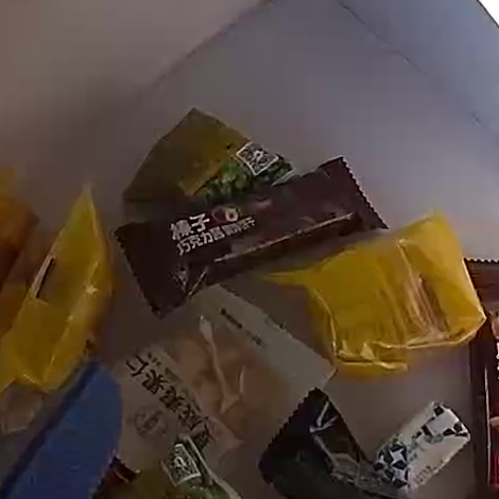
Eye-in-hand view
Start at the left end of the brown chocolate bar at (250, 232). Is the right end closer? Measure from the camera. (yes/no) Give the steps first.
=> Ends: right (370, 187); left (130, 277)
Axis, left to right (right, down, forward): x=0.87, y=-0.34, z=0.35
Result: No.
